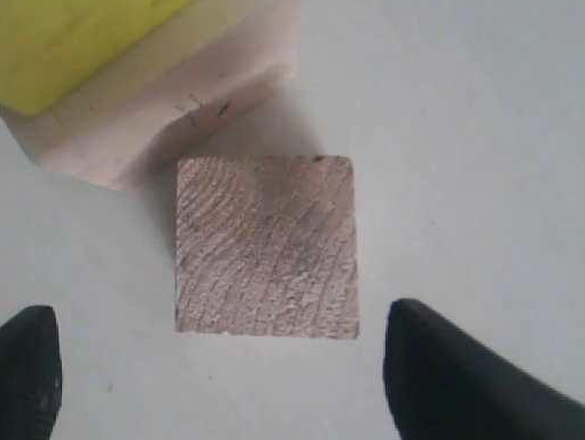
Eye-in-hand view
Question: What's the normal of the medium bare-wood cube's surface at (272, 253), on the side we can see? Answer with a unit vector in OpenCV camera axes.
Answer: x=0.01, y=-0.08, z=-1.00

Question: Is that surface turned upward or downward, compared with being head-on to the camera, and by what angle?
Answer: up by 1 degree

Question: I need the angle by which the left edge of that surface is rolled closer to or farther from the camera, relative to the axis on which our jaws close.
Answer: farther by 9 degrees

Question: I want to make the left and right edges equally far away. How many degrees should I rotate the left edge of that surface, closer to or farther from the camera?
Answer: turn it closer to the camera by 2 degrees

